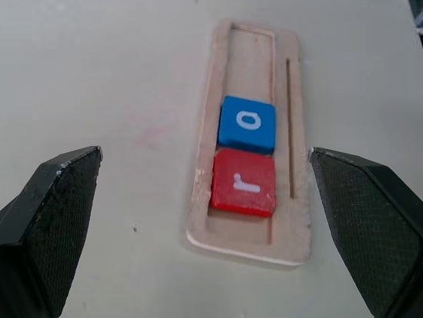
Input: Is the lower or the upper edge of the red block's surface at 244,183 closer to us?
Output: Lower
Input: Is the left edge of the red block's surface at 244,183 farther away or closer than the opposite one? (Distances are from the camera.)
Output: Closer
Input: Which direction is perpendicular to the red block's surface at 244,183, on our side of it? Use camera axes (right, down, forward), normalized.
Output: x=0.19, y=-0.43, z=-0.88
